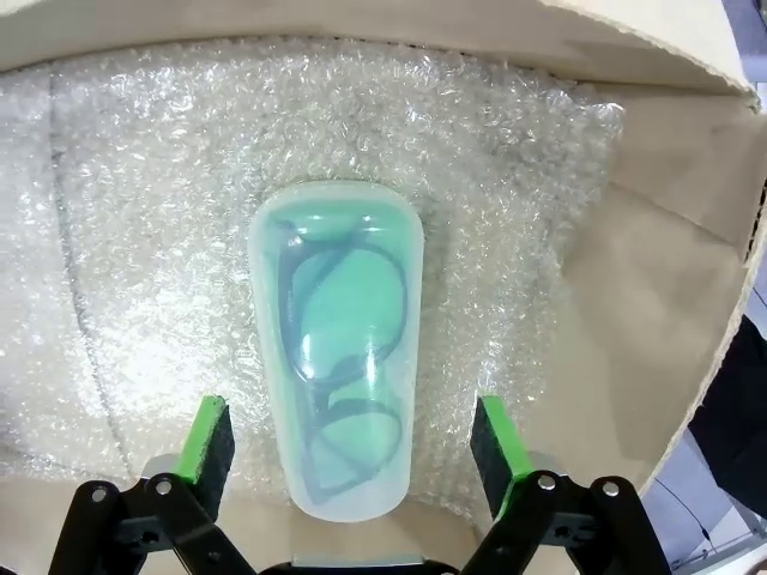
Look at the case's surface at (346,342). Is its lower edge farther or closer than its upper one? farther
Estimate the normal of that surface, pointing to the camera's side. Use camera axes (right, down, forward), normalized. (0.11, 0.35, -0.93)
